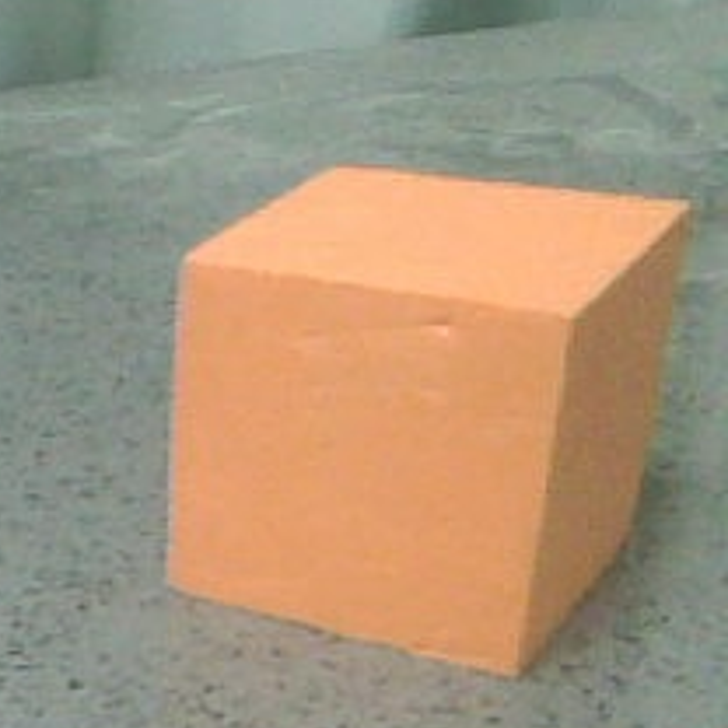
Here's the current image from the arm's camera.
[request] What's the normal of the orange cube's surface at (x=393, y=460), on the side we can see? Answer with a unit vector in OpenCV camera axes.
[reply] [-0.37, 0.32, -0.87]
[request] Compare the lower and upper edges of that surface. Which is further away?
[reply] The lower edge.
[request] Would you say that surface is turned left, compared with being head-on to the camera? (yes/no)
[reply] Yes.
